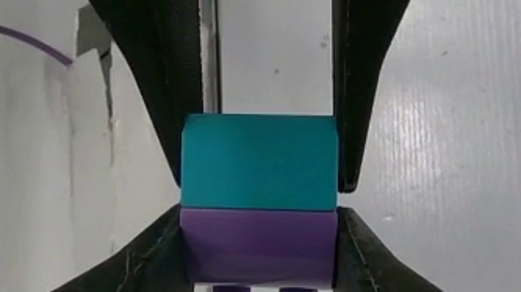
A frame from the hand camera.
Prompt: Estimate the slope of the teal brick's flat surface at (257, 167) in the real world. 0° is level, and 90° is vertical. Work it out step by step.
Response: Normal (right, down, forward): [-0.08, -0.03, -1.00]
Up: [-0.49, -0.14, -0.86]
Result: 26 deg

